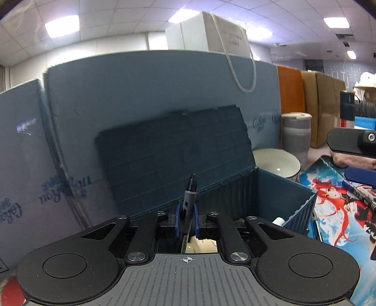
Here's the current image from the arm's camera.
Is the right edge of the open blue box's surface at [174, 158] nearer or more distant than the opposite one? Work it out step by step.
Normal (right, down, forward): [0.42, -0.08, -0.91]
Result: more distant

